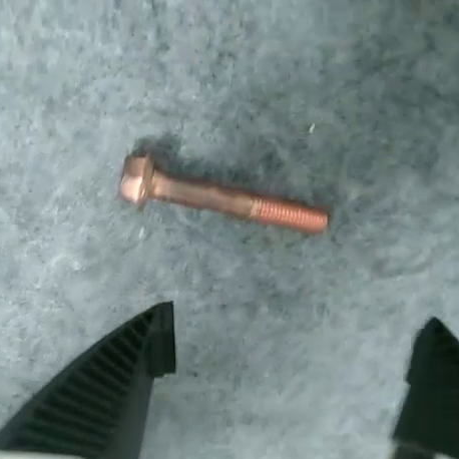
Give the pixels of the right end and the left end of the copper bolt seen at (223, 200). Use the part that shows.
(328, 222) and (120, 178)

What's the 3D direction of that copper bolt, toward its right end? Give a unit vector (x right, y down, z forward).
x=0.96, y=0.19, z=0.21

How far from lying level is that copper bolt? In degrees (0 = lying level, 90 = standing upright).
1°

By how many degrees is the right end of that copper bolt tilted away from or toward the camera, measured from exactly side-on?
12° away

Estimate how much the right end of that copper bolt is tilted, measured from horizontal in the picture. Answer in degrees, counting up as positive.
-12

